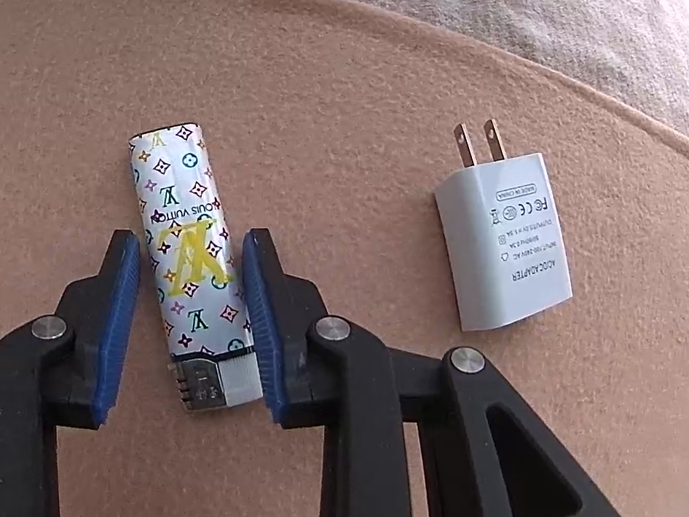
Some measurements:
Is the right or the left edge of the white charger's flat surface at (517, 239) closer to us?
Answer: Left.
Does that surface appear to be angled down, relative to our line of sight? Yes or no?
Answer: No.
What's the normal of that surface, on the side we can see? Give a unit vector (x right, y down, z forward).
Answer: (0.25, -0.13, -0.96)
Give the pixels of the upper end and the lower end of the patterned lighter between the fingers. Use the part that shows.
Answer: (165, 127) and (224, 408)
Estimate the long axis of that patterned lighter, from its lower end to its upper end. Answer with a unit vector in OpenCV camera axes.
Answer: (-0.28, -0.96, 0.04)
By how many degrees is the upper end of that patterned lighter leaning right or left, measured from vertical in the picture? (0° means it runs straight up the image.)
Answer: Left by 12°.
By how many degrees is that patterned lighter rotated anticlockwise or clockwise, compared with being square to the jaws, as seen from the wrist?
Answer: Anticlockwise by 15°.
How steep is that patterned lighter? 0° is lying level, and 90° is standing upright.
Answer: 2°.
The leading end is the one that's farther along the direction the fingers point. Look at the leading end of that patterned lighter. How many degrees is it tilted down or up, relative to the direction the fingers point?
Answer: Up by 51°.
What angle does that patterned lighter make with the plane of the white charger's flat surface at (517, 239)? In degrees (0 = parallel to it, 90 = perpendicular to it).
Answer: 1°.
